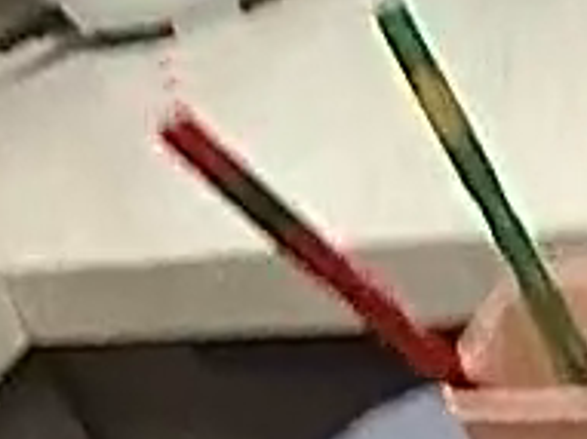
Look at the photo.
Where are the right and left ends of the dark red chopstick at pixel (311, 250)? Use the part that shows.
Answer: (460, 383) and (164, 115)
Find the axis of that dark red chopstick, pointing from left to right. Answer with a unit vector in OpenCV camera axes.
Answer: (0.70, 0.62, 0.35)
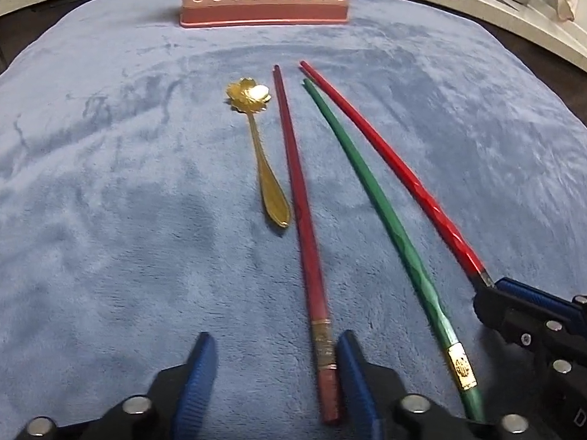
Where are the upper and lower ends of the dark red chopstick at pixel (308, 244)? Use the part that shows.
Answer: (275, 65) and (333, 423)
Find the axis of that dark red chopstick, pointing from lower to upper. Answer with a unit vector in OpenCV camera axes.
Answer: (-0.11, -0.79, 0.60)
